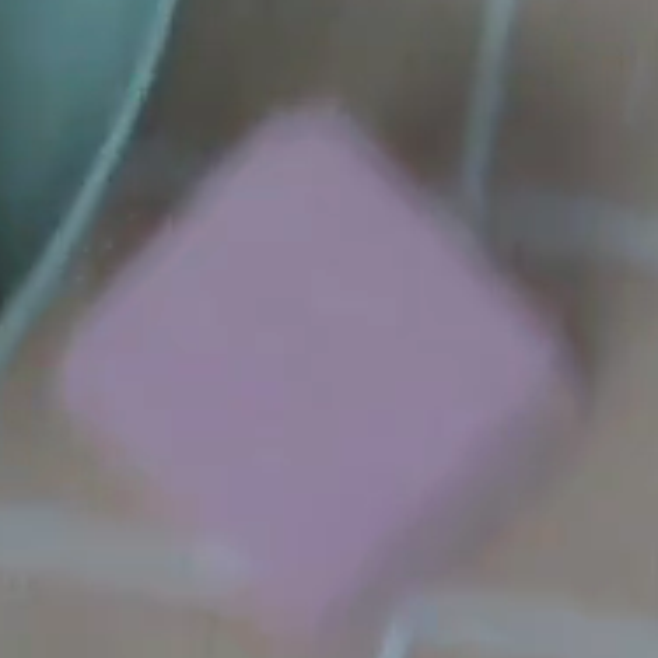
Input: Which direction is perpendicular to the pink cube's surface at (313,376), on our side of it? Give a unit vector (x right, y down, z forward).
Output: x=-0.14, y=-0.20, z=-0.97
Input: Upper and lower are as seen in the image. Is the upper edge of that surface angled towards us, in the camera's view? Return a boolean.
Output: false
